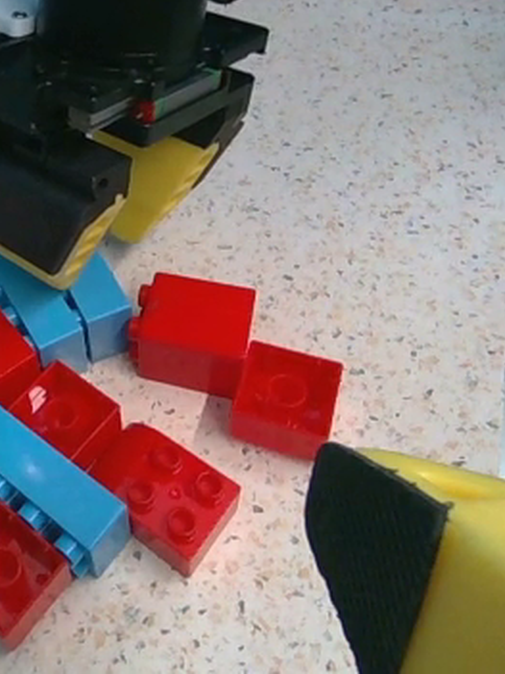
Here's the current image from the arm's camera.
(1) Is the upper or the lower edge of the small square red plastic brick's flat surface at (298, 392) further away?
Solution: upper
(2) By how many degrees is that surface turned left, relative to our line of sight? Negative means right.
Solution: -8
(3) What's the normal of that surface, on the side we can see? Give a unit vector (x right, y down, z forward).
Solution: (0.07, -0.50, -0.86)
